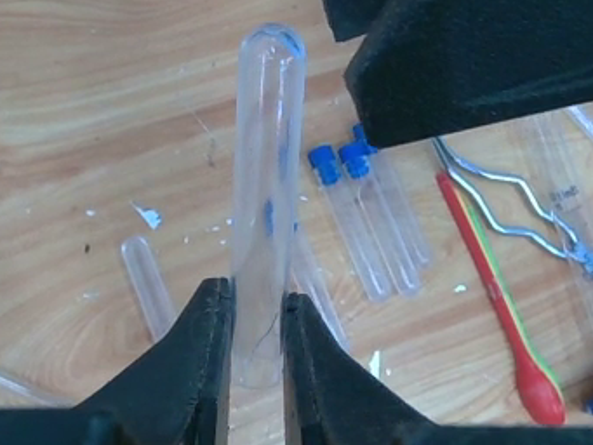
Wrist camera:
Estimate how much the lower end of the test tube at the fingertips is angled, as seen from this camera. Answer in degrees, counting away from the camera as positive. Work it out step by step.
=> Ends: lower <257, 387>; upper <277, 24>
Axis, upper to lower (right, down, forward): x=-0.07, y=0.92, z=0.40
Result: 24
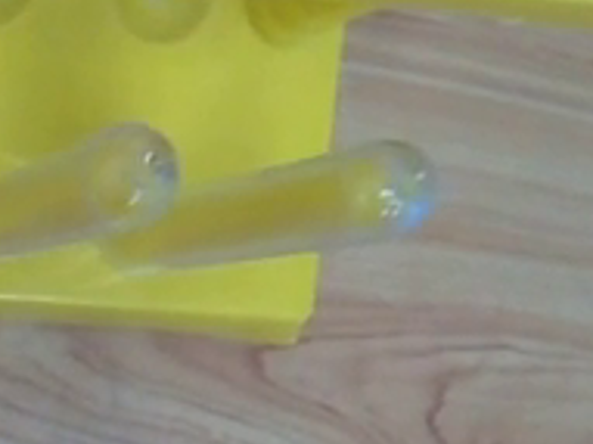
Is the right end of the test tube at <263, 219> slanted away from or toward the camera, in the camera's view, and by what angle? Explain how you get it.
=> Ends: right <433, 182>; left <106, 253>
Axis, left to right (right, down, forward): x=0.57, y=-0.10, z=-0.82
Result: toward by 57 degrees
